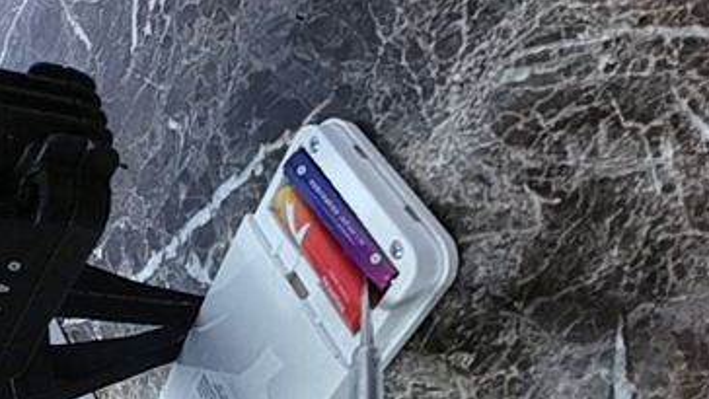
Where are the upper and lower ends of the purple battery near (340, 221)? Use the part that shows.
(290, 157) and (390, 286)

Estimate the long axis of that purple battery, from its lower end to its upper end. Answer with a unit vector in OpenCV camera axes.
x=-0.54, y=-0.68, z=0.50

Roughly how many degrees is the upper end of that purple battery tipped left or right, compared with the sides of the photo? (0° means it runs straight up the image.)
left by 37 deg

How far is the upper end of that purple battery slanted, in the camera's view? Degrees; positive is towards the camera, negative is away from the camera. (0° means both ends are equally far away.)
-30

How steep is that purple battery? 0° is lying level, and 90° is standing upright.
3 deg

